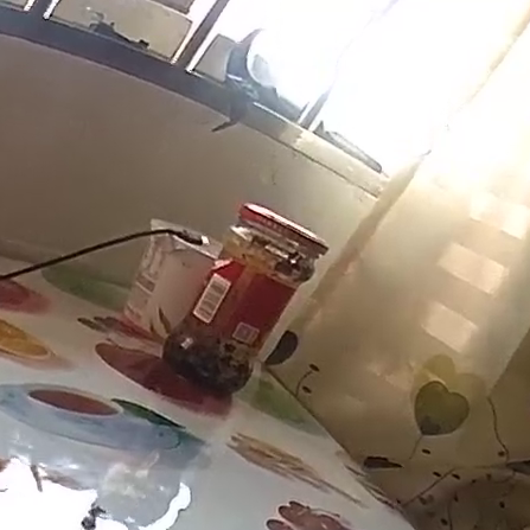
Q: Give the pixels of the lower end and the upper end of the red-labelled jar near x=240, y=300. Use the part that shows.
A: x=196, y=384 and x=285, y=217
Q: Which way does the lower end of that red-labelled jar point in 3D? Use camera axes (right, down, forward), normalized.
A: (-0.45, 0.89, 0.09)
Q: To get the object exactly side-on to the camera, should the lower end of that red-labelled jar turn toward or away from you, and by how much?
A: Turn it toward me by 9 degrees
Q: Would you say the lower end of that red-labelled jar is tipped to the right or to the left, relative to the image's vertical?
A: Left
